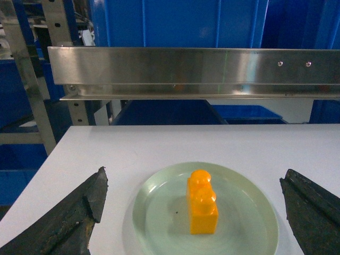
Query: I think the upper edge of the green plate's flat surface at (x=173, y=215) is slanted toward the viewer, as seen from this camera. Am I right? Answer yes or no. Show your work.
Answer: Normal (right, down, forward): x=0.01, y=-0.86, z=-0.51
Result: no
